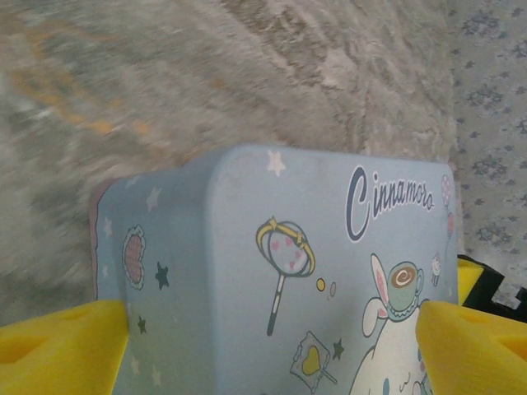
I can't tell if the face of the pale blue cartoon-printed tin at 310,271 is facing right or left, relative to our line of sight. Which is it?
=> right
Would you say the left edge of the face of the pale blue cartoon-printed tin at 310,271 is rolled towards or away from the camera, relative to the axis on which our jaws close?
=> towards the camera
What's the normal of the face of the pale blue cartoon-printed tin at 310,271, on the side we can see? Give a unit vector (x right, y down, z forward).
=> [0.67, 0.00, -0.74]
